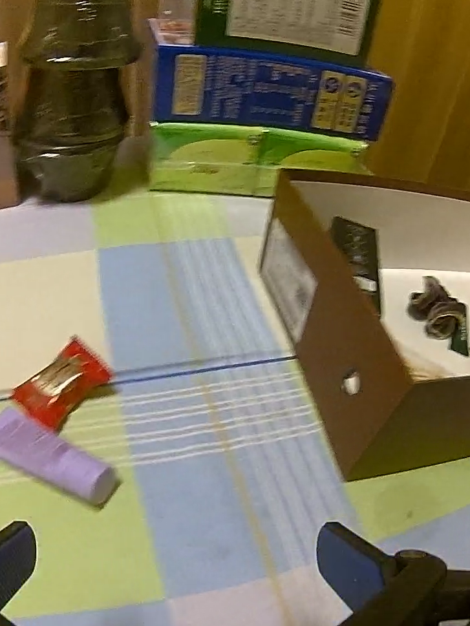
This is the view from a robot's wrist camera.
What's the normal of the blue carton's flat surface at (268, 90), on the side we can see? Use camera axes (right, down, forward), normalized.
x=0.18, y=0.70, z=-0.69
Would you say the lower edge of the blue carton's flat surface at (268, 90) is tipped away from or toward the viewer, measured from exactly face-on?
Away from the viewer.
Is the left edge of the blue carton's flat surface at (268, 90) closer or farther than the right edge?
Closer.
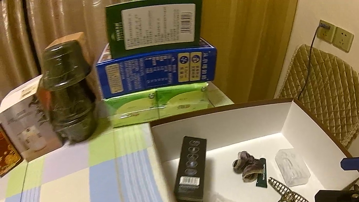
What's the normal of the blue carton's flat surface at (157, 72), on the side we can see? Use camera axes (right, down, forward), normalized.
x=0.22, y=0.52, z=-0.83
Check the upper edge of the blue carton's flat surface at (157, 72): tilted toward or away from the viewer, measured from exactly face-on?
Toward the viewer.
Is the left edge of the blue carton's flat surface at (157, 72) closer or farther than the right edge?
Closer.
